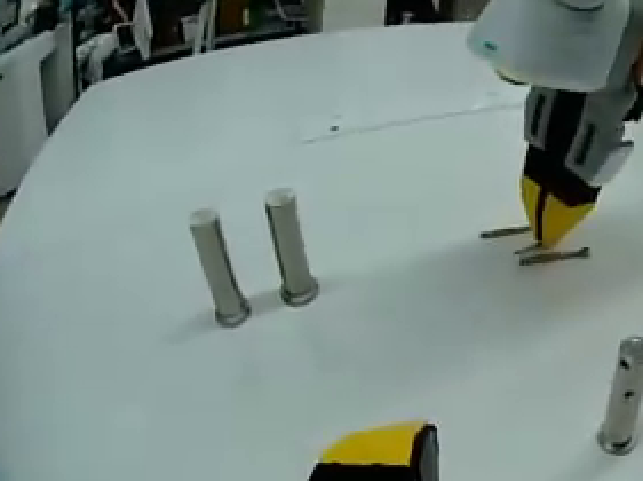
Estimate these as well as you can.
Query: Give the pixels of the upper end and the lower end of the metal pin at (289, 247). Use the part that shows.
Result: (278, 189) and (304, 305)
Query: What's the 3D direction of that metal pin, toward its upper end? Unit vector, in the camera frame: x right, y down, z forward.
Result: x=-0.17, y=-0.84, z=-0.52
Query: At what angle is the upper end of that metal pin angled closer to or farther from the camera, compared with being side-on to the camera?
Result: 32 degrees closer to the camera.
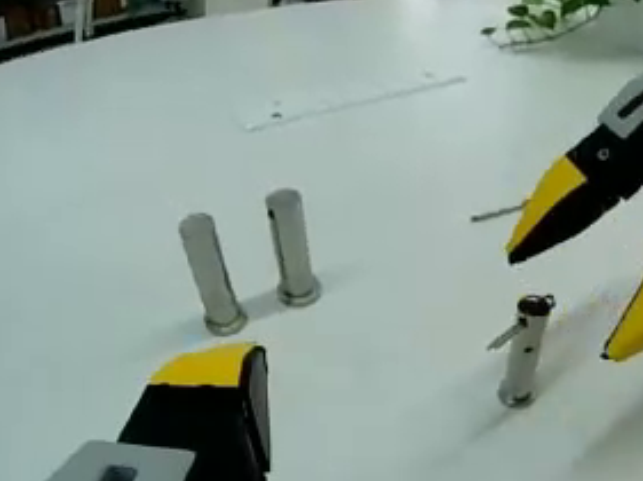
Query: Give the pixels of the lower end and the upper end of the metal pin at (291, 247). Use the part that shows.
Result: (302, 305) and (283, 189)
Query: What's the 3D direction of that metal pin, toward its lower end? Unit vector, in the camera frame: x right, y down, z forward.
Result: x=0.09, y=0.80, z=0.59
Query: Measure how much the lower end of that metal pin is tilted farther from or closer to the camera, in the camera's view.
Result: 37 degrees farther from the camera.
